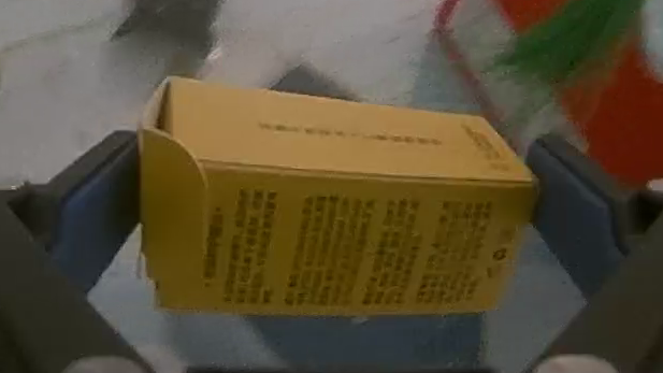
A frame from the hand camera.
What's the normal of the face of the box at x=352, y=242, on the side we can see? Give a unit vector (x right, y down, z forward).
x=0.19, y=0.49, z=-0.85

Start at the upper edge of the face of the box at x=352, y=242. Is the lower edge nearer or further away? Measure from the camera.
Further away

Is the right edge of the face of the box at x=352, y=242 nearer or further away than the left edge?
Further away

